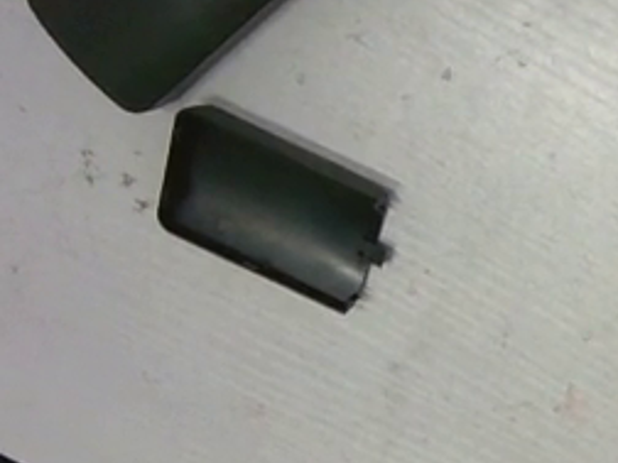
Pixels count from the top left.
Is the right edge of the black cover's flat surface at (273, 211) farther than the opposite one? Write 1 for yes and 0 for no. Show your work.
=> Normal (right, down, forward): x=-0.49, y=0.38, z=-0.78
Result: 0
